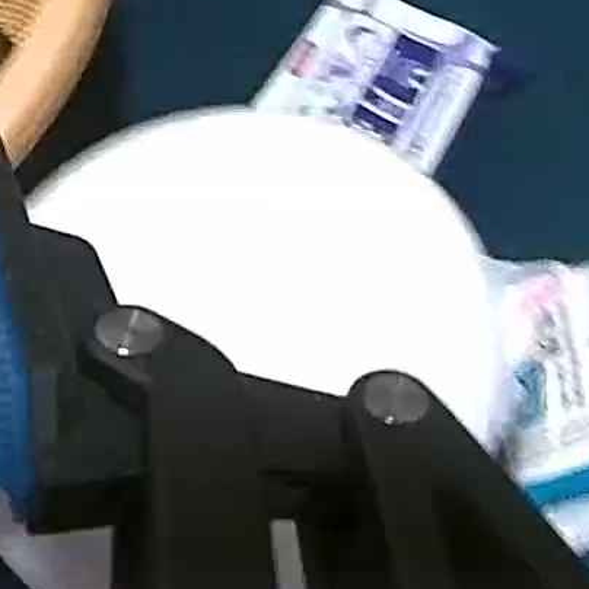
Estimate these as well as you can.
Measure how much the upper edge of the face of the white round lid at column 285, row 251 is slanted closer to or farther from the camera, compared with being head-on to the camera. 18° farther from the camera
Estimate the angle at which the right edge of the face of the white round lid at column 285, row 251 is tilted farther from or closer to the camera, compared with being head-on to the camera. 6° farther from the camera
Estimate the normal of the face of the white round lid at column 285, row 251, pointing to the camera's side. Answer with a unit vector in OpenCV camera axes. (0.12, -0.27, -0.96)
